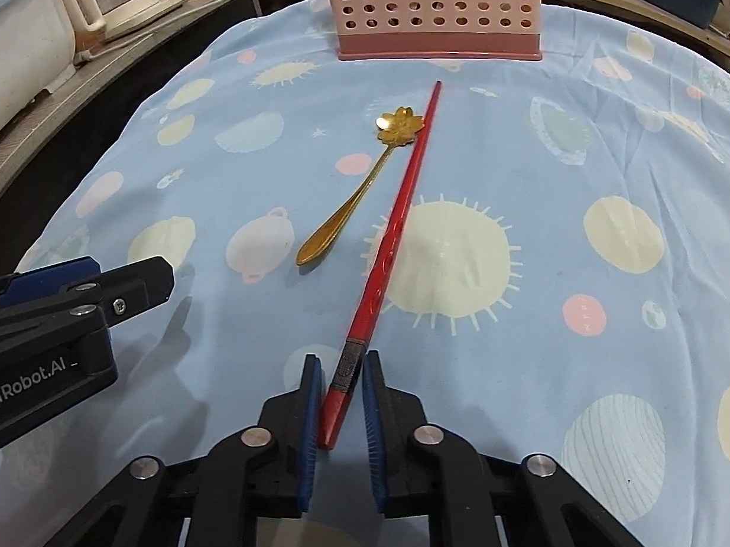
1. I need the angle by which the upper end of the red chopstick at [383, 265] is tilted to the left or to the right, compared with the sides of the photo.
18° right
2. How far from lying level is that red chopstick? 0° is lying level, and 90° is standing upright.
1°
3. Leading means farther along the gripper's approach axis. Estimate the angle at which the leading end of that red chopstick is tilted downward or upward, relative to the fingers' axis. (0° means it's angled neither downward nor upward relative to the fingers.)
43° up
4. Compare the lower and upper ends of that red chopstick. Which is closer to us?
lower
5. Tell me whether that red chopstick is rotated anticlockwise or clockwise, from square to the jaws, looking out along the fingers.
clockwise
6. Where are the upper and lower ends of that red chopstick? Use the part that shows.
[439, 81] and [320, 448]
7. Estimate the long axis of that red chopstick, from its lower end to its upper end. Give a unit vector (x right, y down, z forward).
(0.28, -0.80, 0.53)
